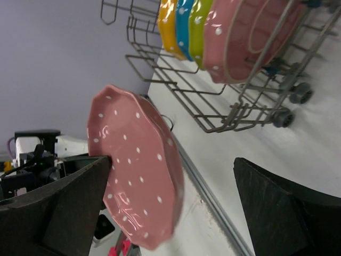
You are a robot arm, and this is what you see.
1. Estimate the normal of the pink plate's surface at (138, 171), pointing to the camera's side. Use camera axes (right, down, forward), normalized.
(-0.73, 0.16, -0.67)
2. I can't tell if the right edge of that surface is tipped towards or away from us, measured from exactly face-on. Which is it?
towards
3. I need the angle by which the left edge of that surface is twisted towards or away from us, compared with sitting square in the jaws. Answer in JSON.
{"direction": "away", "degrees": 46}
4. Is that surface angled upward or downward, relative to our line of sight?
down
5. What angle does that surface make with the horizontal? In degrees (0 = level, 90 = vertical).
15 deg
